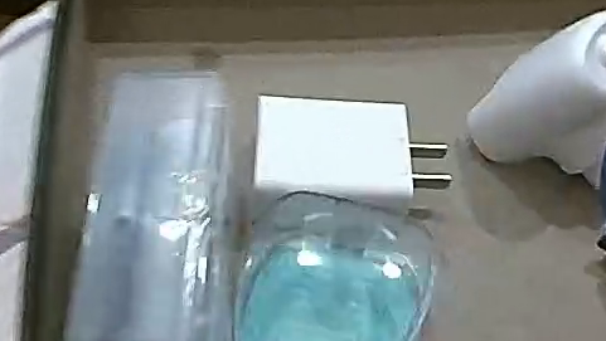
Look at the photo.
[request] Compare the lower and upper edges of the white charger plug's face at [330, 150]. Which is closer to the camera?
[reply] lower
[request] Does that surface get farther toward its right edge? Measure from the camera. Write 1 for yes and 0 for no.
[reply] 1
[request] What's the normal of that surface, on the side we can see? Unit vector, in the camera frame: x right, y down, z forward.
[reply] (0.13, -0.55, -0.83)
